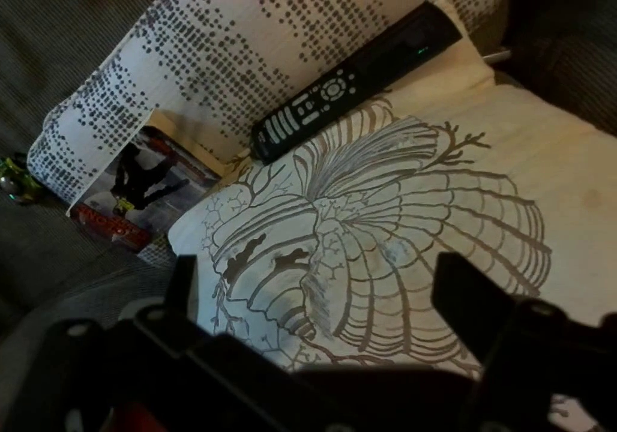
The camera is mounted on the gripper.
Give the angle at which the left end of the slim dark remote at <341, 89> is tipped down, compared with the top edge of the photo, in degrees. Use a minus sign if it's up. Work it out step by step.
Ends: left <251, 153>; right <448, 13>
Result: 35

